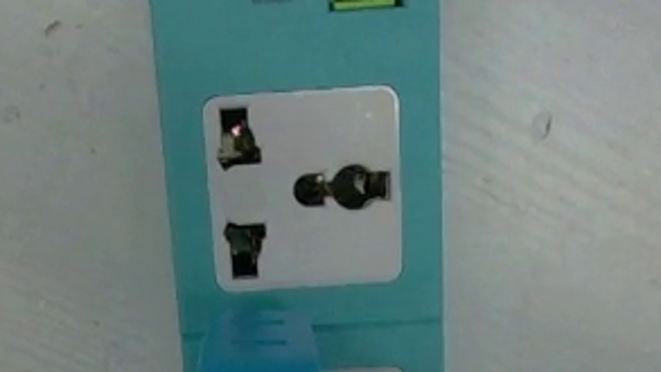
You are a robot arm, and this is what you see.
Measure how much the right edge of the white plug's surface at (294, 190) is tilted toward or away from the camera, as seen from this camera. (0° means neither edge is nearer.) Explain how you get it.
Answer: Normal (right, down, forward): [0.04, 0.04, -1.00]
Result: 0°
